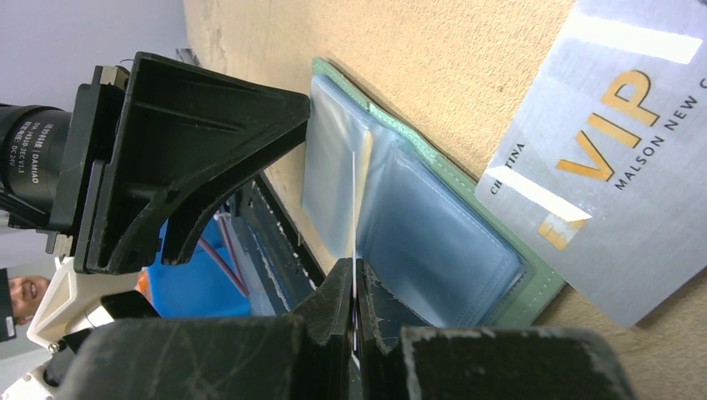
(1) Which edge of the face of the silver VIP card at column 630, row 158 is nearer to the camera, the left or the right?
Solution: the right edge
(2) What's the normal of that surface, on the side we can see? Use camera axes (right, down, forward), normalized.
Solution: (-0.83, 0.18, -0.52)
